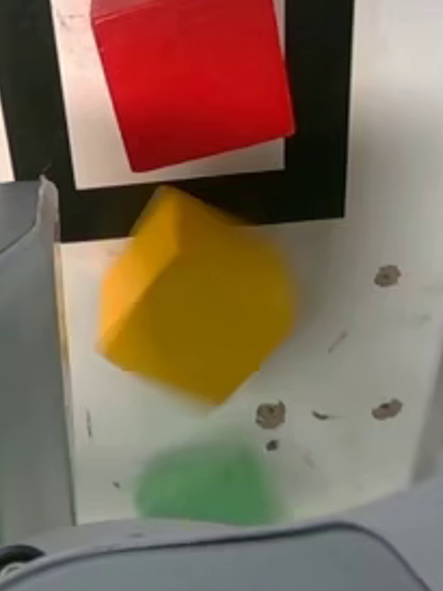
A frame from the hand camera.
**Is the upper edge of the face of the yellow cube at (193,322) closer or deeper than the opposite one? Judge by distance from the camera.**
closer

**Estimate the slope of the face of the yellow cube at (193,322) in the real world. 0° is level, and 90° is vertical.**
5 deg

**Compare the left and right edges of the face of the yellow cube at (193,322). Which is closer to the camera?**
left

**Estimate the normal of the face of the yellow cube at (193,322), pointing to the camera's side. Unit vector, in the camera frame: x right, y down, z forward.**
x=0.18, y=0.50, z=-0.85

